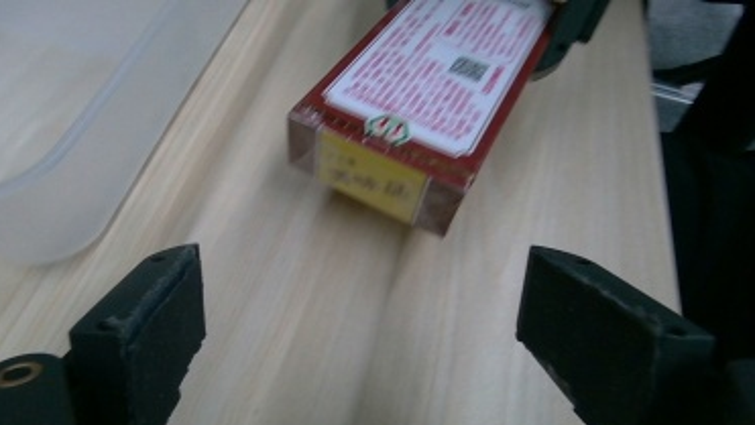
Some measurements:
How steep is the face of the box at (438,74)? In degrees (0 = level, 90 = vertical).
2°
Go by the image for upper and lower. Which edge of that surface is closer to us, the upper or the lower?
Lower
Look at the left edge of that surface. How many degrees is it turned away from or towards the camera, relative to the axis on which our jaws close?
Towards by 3°
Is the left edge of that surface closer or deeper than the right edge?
Closer
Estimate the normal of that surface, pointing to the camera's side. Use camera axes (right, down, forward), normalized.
x=0.15, y=-0.58, z=-0.80
